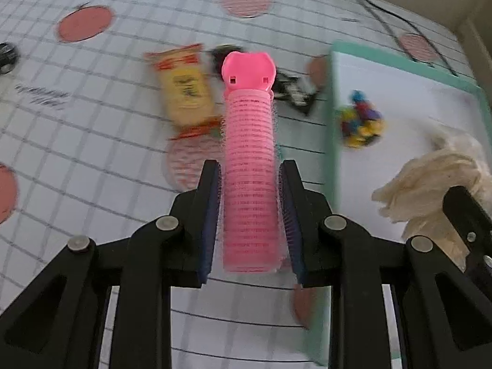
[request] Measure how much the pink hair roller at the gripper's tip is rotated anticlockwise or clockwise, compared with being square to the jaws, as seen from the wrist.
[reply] 3° anticlockwise
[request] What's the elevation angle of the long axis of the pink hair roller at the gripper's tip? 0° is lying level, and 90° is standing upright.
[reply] 8°
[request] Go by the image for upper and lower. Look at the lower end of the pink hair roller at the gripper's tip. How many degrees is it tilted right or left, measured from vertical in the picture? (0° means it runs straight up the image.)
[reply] 2° right
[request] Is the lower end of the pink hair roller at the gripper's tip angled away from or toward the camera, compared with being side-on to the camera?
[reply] toward
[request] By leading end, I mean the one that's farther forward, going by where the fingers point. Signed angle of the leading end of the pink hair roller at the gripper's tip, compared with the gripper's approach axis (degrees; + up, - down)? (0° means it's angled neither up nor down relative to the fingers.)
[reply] 46
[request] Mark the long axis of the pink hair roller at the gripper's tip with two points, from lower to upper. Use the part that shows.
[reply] (253, 272) and (244, 51)
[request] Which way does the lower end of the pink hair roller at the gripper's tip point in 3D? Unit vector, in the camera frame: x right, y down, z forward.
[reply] [0.04, 0.98, -0.19]
